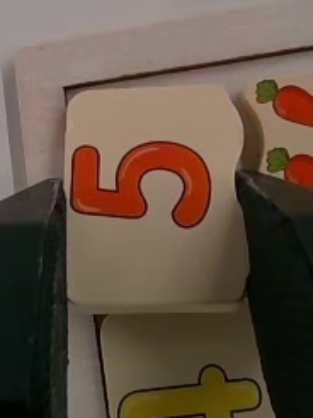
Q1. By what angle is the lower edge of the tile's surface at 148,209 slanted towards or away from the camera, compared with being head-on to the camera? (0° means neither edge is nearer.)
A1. 14° towards the camera

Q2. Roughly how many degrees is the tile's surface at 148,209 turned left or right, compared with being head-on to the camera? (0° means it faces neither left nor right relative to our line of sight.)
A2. 4° left

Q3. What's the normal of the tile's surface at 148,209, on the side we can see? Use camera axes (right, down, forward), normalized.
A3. [-0.05, -0.25, -0.97]

